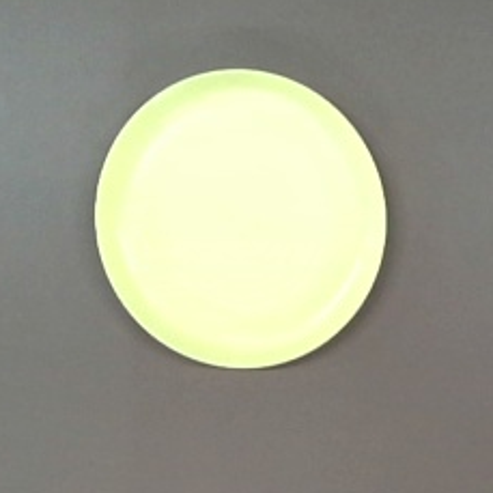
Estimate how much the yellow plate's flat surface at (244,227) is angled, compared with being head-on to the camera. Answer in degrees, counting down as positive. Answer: 0
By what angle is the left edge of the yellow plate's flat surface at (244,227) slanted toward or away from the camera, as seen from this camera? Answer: away from the camera by 6°
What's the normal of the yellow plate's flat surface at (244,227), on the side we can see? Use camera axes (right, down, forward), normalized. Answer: [-0.10, 0.01, -0.99]
